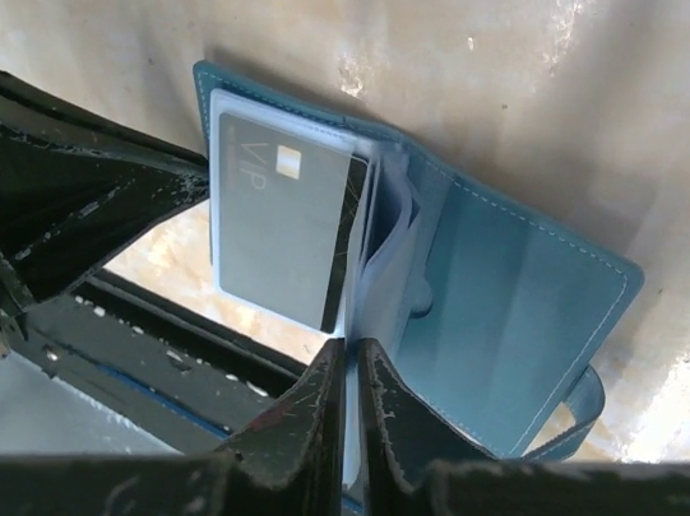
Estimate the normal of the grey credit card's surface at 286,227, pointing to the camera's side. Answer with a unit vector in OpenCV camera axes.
(-0.42, 0.55, -0.72)
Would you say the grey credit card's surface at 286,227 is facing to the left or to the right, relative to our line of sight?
left
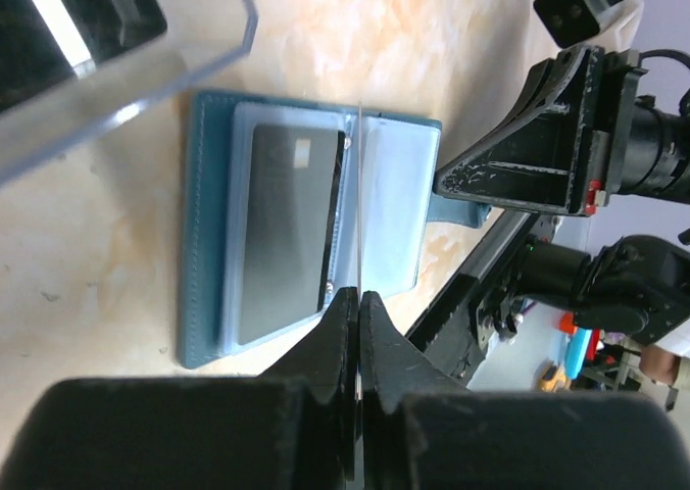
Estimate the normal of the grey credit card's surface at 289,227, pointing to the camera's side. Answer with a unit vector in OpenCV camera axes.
(0.73, 0.26, -0.63)
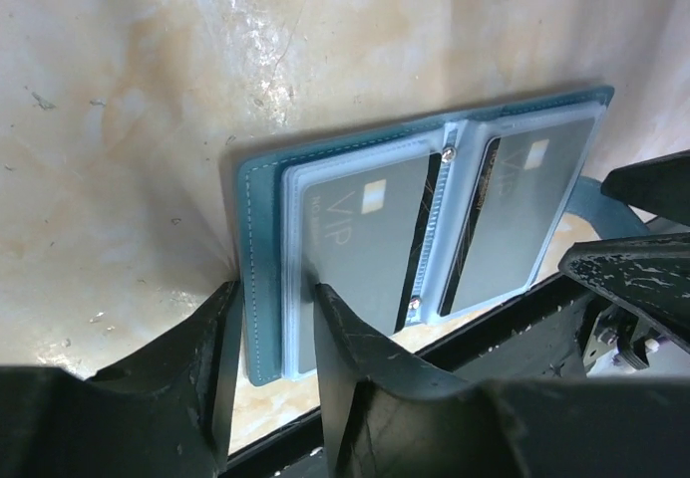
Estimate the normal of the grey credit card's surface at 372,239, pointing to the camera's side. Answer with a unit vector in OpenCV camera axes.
(0.53, 0.50, -0.68)
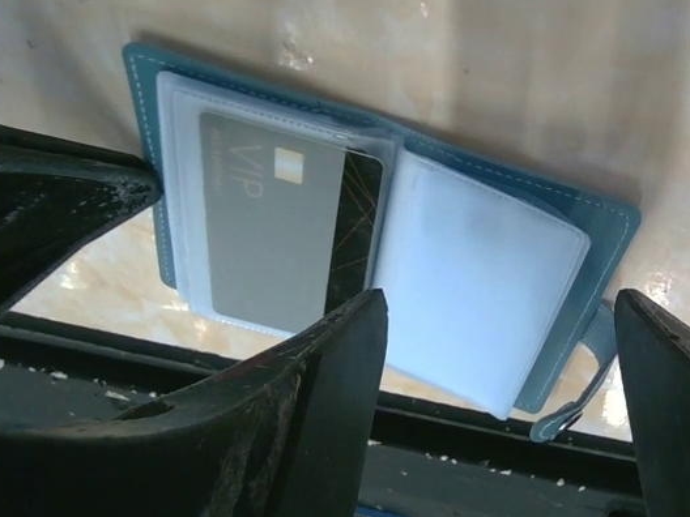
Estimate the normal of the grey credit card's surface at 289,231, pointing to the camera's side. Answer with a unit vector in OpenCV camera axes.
(-0.38, 0.60, -0.70)
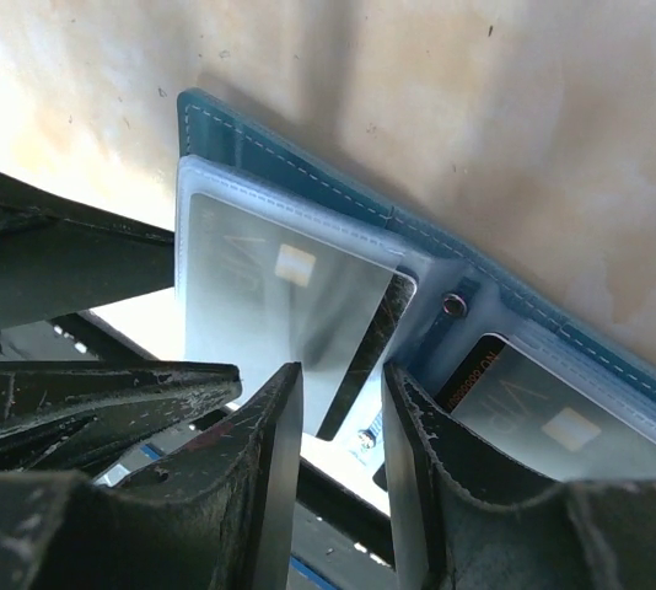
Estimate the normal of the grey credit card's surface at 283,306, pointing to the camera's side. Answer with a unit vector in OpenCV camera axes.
(-0.30, 0.67, -0.68)
